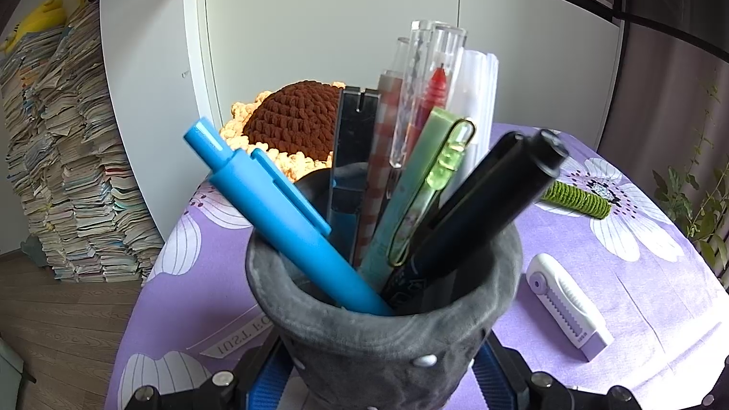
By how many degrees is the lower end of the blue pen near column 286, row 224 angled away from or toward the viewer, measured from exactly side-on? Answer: Away by 28 deg.
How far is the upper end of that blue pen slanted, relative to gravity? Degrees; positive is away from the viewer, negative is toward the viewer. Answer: 8
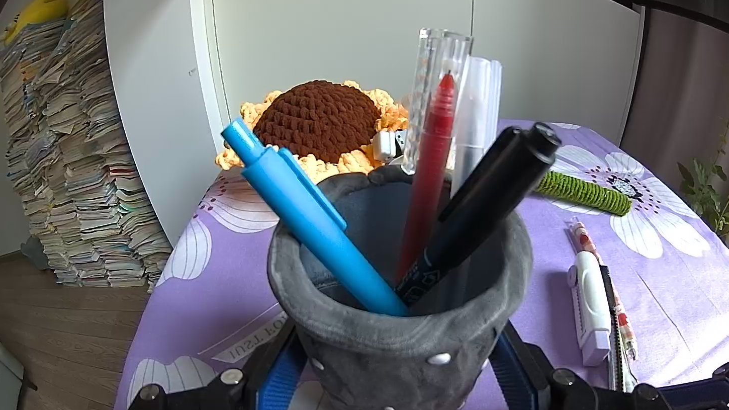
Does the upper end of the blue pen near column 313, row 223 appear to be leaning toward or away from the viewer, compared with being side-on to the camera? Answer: Toward.
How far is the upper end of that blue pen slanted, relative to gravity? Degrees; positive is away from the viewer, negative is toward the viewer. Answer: 12
